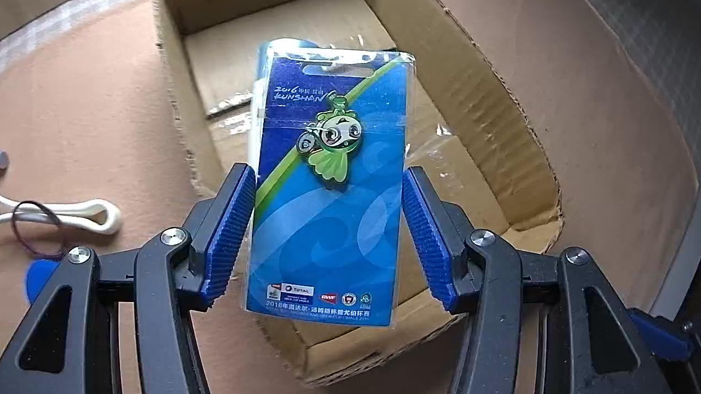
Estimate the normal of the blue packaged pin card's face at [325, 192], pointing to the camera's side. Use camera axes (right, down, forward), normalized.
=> [-0.01, 0.03, -1.00]
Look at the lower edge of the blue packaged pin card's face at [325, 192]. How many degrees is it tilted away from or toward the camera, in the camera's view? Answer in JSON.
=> {"direction": "away", "degrees": 1}
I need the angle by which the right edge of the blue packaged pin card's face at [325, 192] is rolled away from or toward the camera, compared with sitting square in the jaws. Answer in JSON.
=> {"direction": "toward", "degrees": 5}
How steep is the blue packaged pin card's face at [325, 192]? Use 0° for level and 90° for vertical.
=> 16 degrees.
